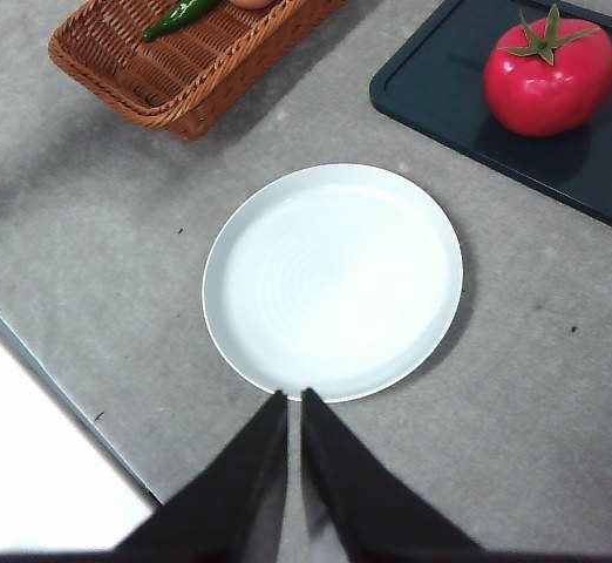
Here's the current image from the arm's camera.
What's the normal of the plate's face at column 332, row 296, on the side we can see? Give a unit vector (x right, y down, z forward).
(-0.21, -0.42, -0.88)
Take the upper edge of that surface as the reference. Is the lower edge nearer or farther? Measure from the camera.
nearer
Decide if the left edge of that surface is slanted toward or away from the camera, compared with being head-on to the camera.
away from the camera
